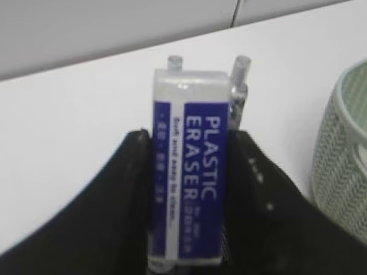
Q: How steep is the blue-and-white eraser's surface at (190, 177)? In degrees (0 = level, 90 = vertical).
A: 53°
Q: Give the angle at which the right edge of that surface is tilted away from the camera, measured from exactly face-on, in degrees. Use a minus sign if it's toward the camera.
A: 4
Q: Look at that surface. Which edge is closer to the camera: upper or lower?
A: upper
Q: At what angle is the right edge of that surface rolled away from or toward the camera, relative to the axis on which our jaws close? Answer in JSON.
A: {"direction": "away", "degrees": 2}
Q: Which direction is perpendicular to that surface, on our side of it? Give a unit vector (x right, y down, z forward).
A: (0.05, 0.29, -0.96)
